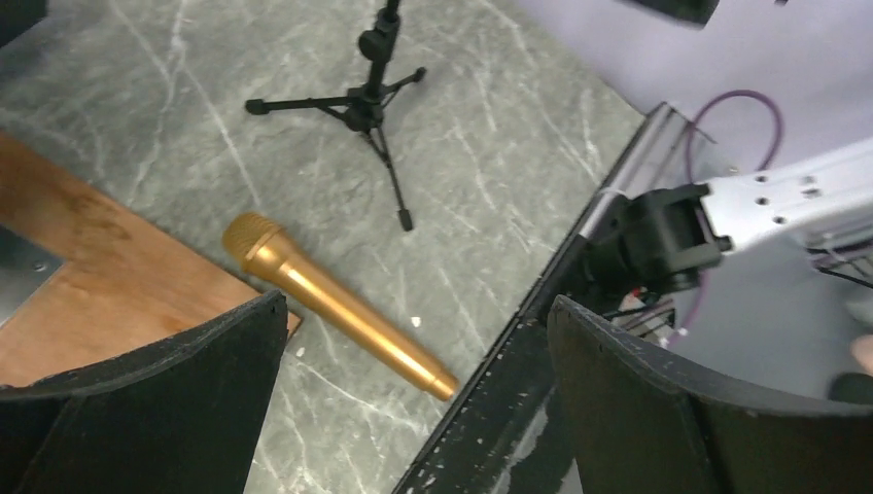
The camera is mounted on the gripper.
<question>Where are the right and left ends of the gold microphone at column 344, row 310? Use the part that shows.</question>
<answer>column 454, row 394 and column 230, row 223</answer>
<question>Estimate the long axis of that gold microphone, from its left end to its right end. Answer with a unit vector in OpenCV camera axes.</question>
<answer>[0.77, 0.62, 0.12]</answer>
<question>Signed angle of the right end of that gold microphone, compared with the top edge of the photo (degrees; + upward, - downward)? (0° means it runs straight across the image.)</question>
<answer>-37</answer>
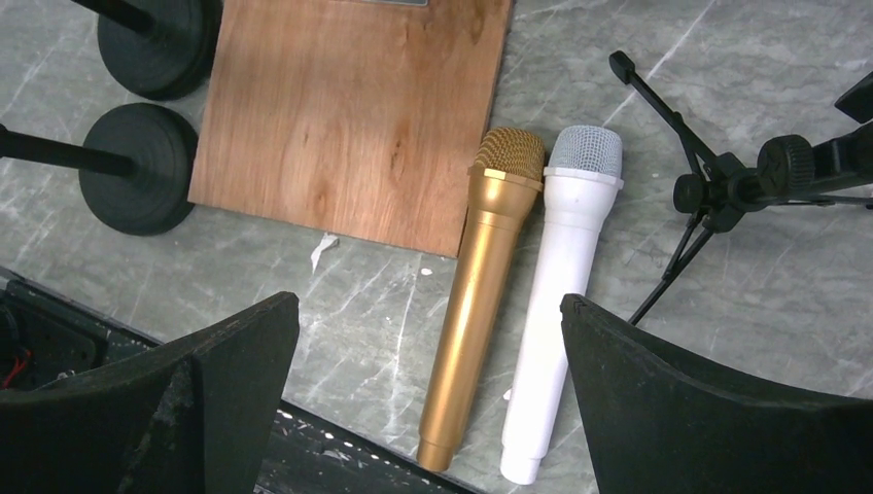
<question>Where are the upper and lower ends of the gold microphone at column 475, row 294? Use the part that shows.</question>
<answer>column 515, row 129 and column 432, row 471</answer>
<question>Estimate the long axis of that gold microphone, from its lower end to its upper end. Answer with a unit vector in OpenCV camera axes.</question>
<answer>[0.22, -0.97, -0.14]</answer>
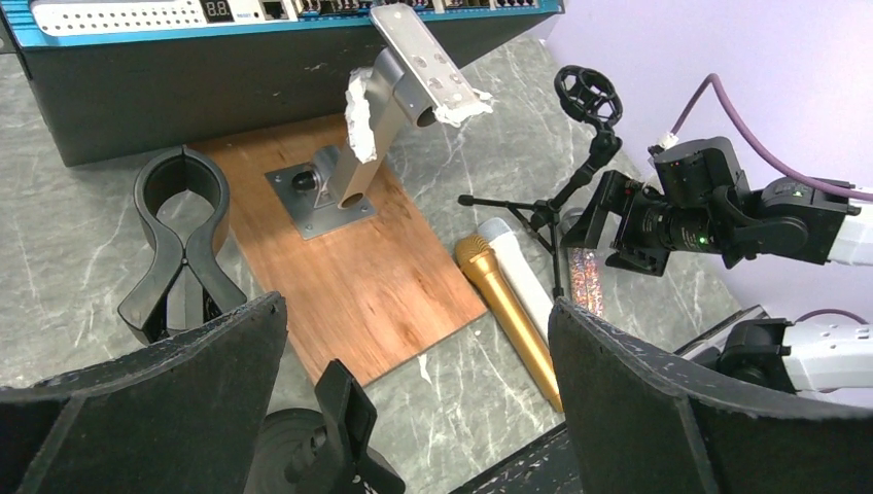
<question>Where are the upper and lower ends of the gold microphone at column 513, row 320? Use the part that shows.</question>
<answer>column 465, row 237 and column 565, row 410</answer>
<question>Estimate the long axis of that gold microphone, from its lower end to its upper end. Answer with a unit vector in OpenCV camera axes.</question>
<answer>[-0.48, -0.85, 0.20]</answer>
